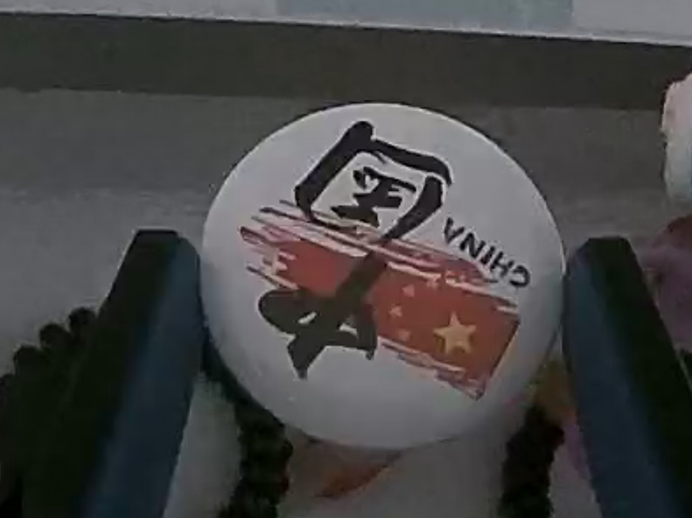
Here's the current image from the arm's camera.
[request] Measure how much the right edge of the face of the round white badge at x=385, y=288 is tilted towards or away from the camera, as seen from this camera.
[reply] 4° away from the camera.
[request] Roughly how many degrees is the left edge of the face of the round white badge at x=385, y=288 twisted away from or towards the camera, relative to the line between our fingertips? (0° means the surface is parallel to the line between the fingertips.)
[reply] 3° towards the camera.
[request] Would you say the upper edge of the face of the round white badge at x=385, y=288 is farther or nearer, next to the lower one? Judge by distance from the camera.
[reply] Farther.
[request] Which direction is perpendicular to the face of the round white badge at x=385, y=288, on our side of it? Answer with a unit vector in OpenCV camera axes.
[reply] x=0.04, y=-0.30, z=-0.95
